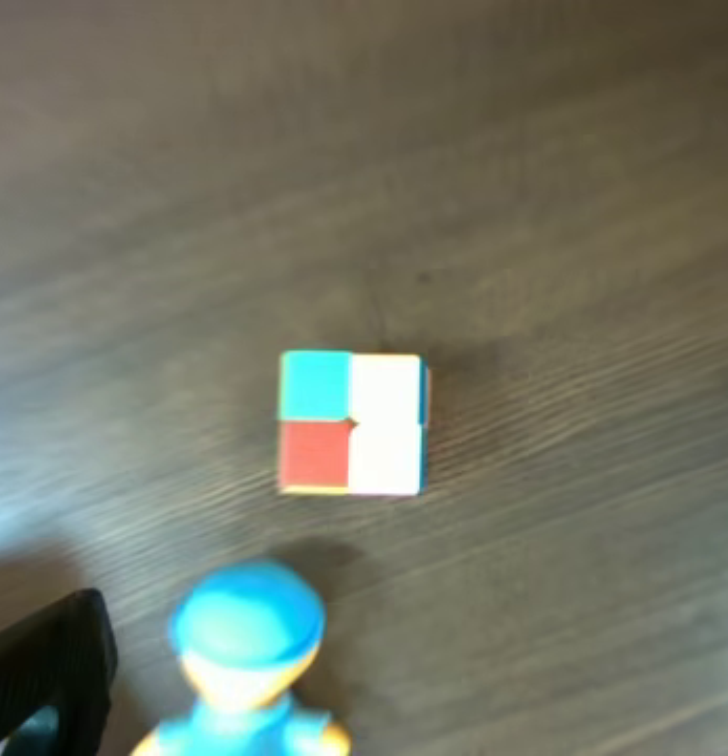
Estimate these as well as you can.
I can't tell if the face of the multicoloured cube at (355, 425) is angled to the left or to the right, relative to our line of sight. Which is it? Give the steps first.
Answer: Normal (right, down, forward): (-0.14, -0.09, -0.99)
Result: Left.
